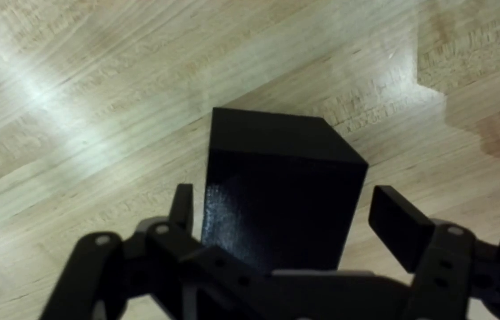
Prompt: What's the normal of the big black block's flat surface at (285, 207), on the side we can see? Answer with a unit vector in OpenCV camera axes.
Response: (0.05, 0.38, -0.92)

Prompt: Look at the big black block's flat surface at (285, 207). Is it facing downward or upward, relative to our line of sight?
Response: Downward.

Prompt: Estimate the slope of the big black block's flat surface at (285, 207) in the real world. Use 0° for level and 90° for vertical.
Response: 2°.

